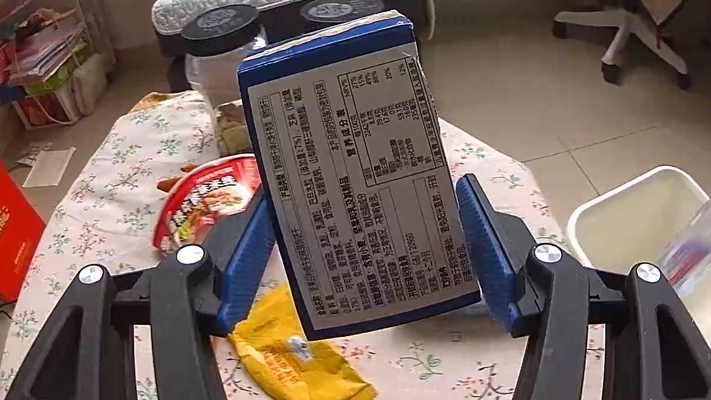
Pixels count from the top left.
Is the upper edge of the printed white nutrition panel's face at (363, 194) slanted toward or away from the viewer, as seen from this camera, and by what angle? 7° toward.
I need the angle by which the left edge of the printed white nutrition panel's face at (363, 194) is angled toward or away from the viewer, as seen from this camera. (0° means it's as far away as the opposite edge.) 2° away.
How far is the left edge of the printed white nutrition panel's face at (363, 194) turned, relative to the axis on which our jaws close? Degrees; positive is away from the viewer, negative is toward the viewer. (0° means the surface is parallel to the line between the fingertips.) 2
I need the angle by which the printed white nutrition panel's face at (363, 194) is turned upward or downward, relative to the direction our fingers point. 24° up.
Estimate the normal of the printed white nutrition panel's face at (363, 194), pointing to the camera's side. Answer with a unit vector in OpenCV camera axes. (-0.06, 0.14, -0.99)
